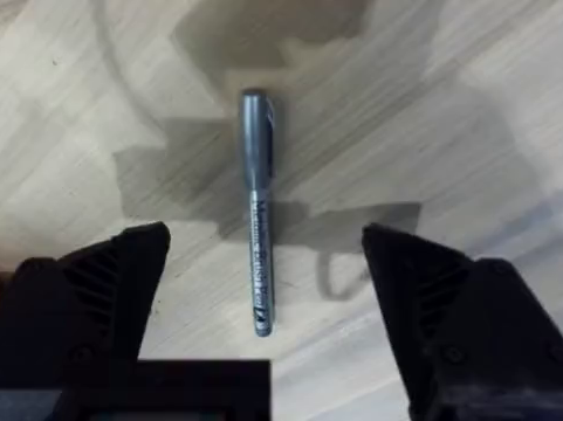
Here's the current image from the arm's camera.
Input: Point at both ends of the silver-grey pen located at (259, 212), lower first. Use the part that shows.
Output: (263, 336) and (255, 89)
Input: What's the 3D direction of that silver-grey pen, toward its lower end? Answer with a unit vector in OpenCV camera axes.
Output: x=0.00, y=0.87, z=0.49
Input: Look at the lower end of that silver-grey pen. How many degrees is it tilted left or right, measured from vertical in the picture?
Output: 2 degrees right.
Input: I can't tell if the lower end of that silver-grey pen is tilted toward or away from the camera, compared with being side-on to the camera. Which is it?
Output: Away from the camera.
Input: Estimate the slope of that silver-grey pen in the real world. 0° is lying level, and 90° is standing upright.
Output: 1 degree.
